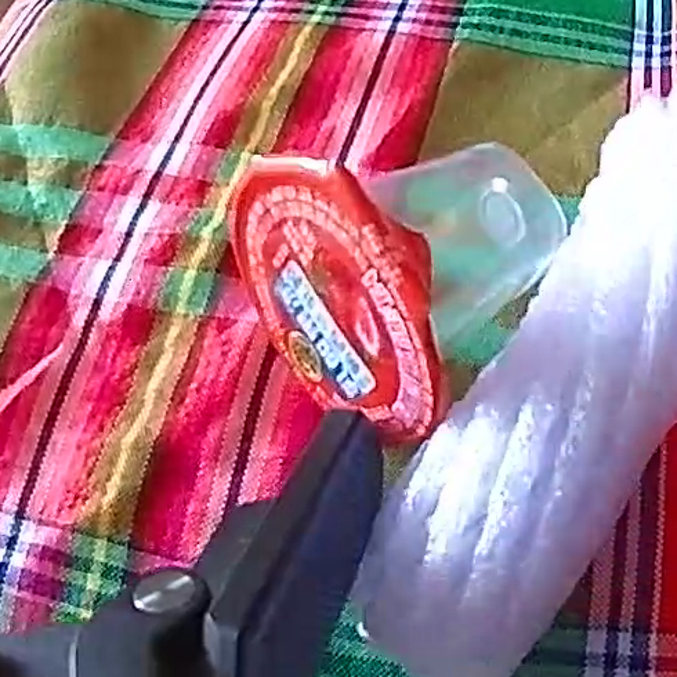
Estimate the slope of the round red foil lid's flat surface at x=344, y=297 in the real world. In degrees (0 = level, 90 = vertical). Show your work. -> Normal (right, down, forward): (-0.59, 0.45, -0.67)
Up: (-0.12, -0.49, -0.86)
Result: 65°
